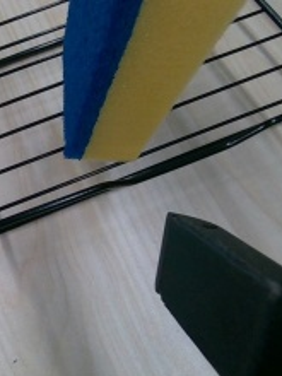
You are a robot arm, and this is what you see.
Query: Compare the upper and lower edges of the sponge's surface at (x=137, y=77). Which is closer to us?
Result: Upper
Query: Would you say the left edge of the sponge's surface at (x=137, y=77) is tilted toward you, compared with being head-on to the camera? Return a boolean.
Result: True
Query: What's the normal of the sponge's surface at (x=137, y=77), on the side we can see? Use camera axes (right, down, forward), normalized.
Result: x=0.10, y=0.89, z=-0.44
